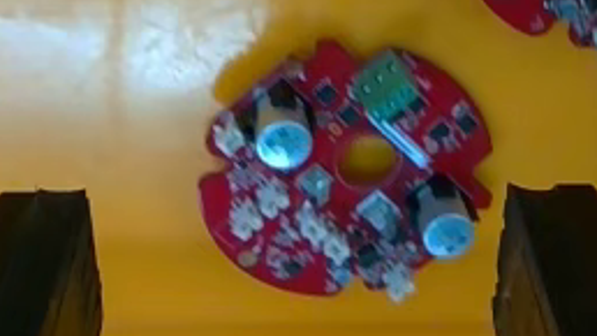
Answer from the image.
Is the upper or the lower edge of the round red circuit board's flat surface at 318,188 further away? The lower edge.
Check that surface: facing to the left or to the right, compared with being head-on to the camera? To the right.
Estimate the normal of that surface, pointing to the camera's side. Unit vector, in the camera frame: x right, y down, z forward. (0.13, 0.62, -0.78)
